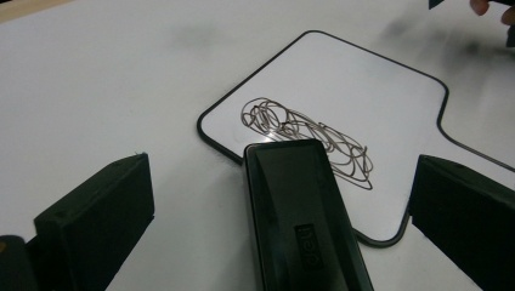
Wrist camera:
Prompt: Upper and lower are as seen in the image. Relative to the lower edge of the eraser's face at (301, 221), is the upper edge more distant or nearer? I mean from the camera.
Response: more distant

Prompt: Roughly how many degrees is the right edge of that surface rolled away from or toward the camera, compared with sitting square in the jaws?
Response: 5° away from the camera

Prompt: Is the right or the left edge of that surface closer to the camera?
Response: the left edge

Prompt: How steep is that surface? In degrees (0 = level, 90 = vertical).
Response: 2°

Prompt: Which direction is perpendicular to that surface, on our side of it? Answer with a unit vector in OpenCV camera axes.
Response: (0.08, -0.60, -0.80)

